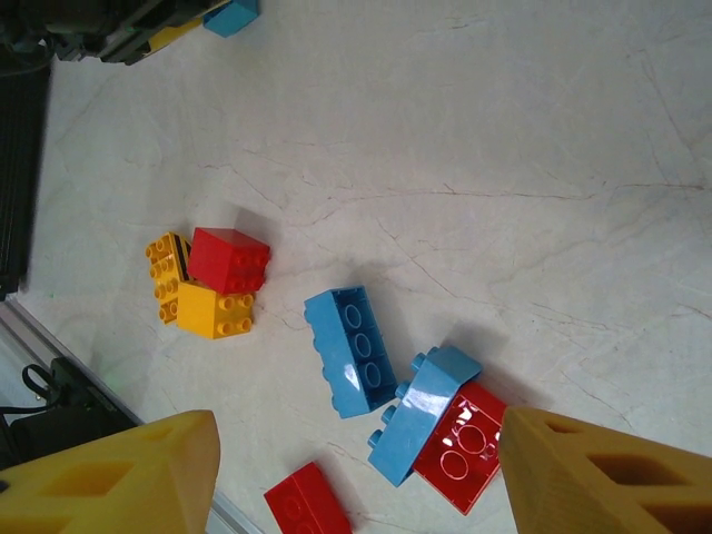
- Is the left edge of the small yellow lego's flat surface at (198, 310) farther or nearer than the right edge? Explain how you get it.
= Normal (right, down, forward): x=-0.55, y=0.04, z=-0.84
Result: Farther.
